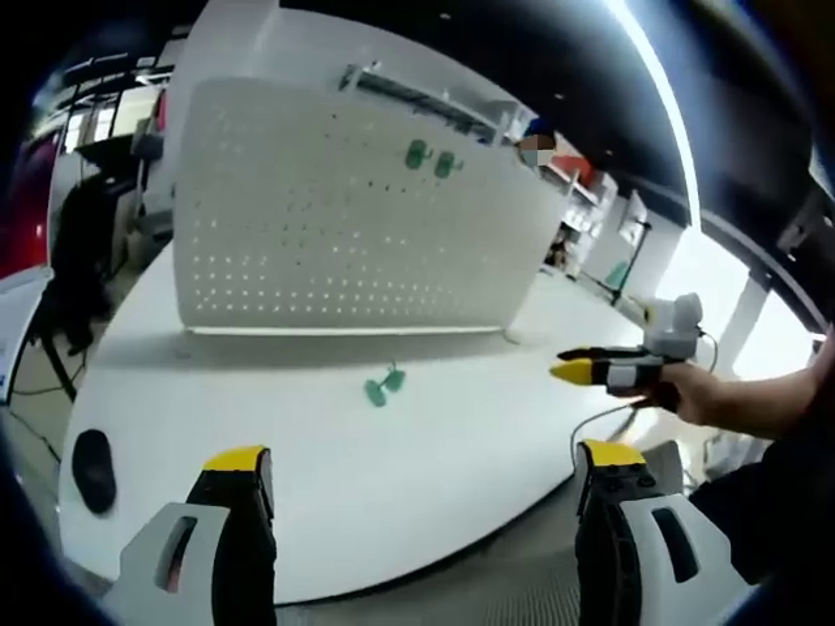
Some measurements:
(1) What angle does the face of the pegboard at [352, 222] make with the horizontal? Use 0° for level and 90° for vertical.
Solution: 90 degrees
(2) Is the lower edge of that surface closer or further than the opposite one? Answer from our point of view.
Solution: further
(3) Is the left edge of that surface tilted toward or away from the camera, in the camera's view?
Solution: toward
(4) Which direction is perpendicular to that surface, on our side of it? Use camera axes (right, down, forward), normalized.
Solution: [0.43, 0.55, -0.71]
